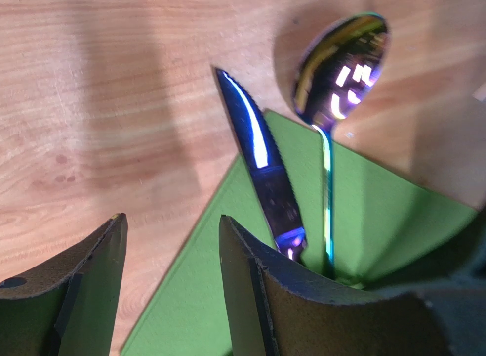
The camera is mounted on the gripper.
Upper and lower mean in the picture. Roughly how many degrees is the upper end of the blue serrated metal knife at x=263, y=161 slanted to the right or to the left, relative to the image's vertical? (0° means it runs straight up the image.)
21 deg to the left
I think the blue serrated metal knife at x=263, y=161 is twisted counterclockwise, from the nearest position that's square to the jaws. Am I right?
Yep
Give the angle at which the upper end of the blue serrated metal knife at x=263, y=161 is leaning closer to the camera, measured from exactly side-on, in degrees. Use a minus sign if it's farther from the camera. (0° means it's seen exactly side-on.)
33
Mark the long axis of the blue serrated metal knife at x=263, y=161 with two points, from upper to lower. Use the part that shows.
x=226, y=63 and x=300, y=262
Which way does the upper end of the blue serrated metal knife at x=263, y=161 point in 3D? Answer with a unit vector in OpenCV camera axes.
(-0.33, -0.79, -0.52)
